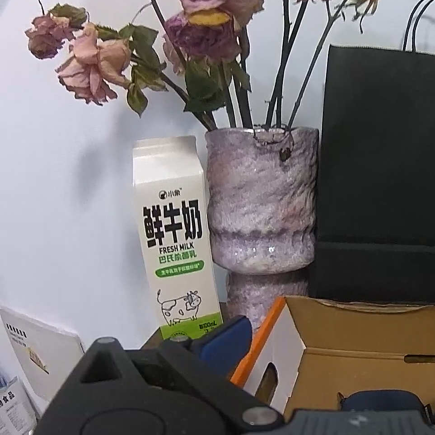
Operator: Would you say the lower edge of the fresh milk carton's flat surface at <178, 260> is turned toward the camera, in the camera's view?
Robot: no
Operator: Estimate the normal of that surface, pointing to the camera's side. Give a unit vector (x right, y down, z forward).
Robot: (0.21, 0.20, -0.96)
